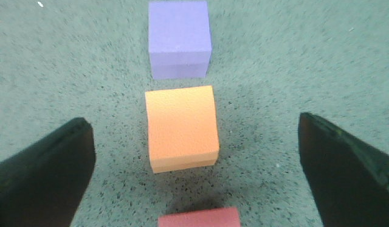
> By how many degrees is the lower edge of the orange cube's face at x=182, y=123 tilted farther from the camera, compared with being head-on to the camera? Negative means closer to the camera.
-16
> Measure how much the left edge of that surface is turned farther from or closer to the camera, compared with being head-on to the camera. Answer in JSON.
{"direction": "closer", "degrees": 1}
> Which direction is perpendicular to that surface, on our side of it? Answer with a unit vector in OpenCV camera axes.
[0.05, -0.31, -0.95]
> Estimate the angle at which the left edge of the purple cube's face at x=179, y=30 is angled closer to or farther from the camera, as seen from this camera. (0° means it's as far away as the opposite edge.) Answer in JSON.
{"direction": "closer", "degrees": 1}
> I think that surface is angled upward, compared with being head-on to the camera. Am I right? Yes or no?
yes
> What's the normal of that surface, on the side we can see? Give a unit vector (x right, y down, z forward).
[0.06, -0.31, -0.95]
